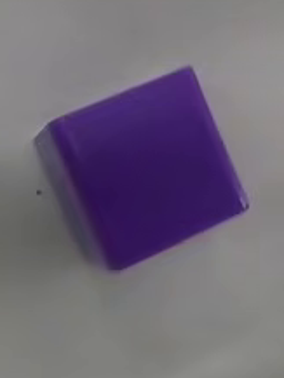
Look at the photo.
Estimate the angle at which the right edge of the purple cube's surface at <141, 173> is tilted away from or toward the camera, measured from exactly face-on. away by 13°
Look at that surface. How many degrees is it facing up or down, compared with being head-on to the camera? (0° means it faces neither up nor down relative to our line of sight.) up by 3°
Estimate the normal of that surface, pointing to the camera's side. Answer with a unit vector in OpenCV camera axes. (0.23, -0.03, -0.97)
